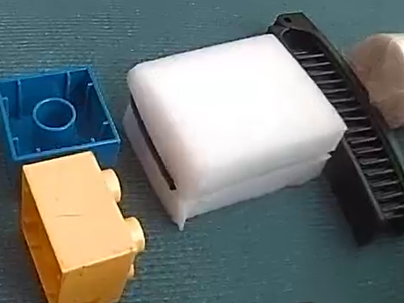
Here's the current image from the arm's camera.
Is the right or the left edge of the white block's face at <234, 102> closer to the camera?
Left
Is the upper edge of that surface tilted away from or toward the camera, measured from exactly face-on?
Away
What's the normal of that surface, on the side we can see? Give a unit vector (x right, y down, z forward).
[0.26, -0.54, -0.80]
